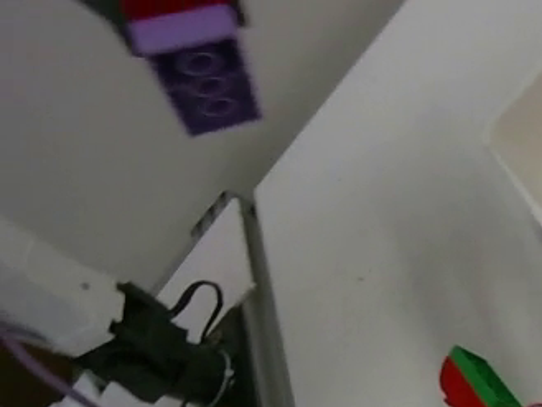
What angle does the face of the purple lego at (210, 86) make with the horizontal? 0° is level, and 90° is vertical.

72 degrees.

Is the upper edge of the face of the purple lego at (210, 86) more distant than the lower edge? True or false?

False.

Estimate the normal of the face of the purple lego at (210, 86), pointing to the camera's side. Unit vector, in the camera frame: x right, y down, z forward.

[0.15, 0.83, -0.53]

